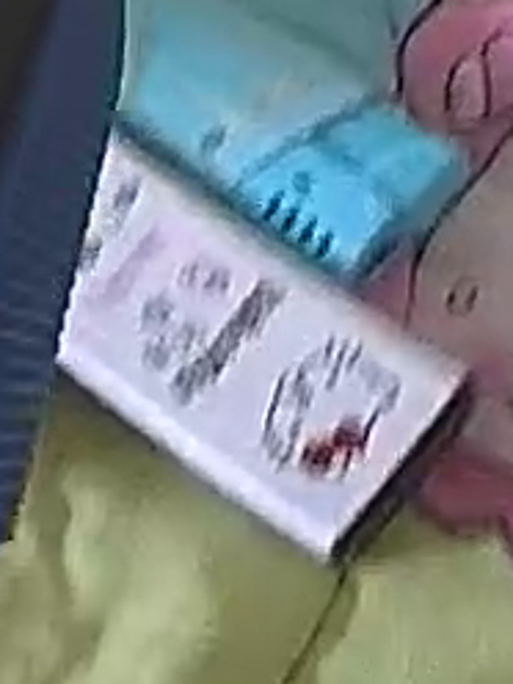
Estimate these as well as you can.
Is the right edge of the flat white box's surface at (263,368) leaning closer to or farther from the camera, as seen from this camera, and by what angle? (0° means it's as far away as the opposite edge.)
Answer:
9° closer
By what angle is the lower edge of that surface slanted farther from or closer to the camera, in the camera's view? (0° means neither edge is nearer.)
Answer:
16° closer
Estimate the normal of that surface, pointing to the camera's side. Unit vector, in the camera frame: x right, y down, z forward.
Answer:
[-0.15, -0.28, -0.95]
